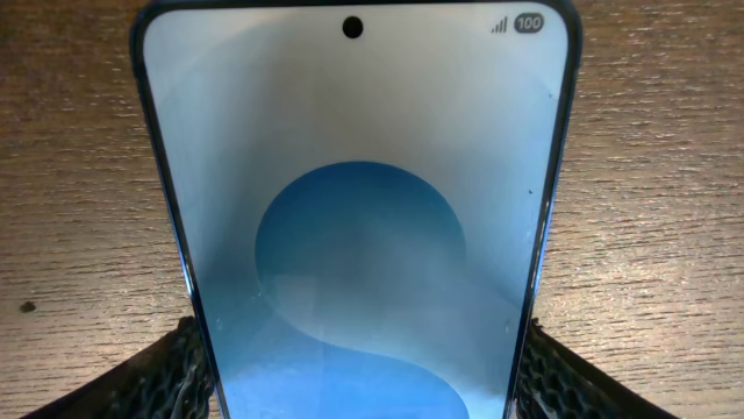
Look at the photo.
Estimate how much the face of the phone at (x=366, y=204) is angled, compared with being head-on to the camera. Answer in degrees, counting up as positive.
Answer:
-22
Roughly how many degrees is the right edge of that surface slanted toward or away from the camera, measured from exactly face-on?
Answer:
toward the camera by 1°
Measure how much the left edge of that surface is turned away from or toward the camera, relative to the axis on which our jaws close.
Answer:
0°
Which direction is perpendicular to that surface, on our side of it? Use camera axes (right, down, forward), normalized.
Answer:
[0.00, 0.38, -0.92]
